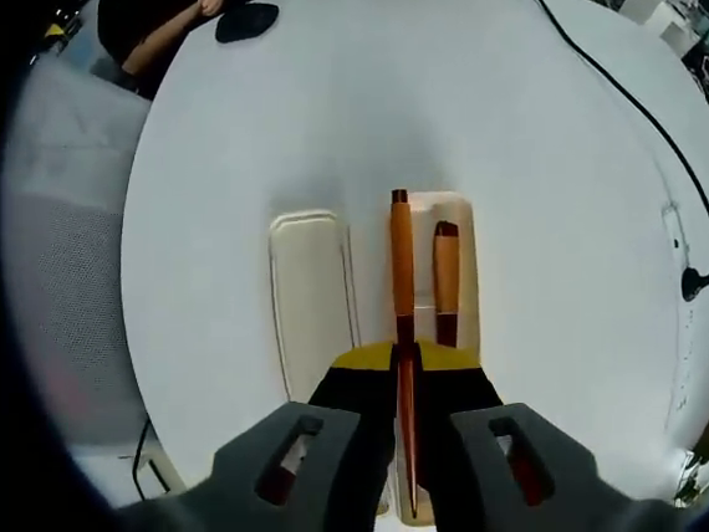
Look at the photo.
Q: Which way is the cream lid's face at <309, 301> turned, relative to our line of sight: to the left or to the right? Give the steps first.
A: Normal (right, down, forward): x=-0.17, y=-0.09, z=-0.98
Result: left
